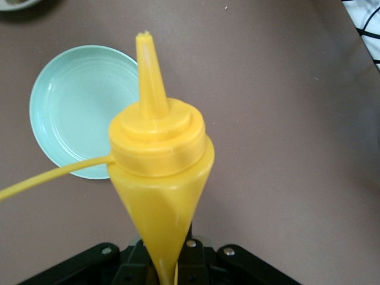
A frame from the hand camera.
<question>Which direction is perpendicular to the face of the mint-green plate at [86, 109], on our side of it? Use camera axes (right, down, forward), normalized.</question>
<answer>[-0.01, 0.10, -0.99]</answer>
